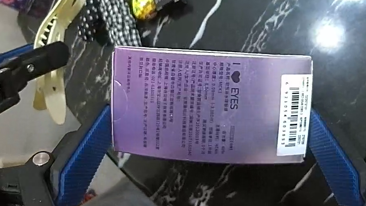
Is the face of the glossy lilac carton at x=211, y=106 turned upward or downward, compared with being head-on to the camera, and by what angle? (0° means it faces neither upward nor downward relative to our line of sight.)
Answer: 11 degrees down.
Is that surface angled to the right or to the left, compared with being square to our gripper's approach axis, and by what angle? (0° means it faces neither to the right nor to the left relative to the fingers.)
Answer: 2 degrees left.
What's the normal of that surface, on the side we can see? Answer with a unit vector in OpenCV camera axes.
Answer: (-0.14, 0.17, -0.97)
